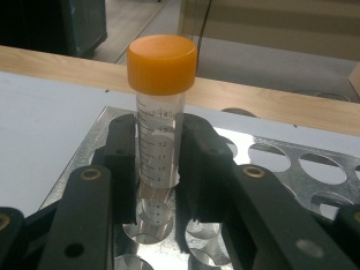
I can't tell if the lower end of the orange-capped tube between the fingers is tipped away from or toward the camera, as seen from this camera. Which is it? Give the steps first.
Ends: lower x=157, y=187; upper x=163, y=35
Axis, upper to lower (right, down, forward): (-0.08, 0.75, 0.66)
Result: away
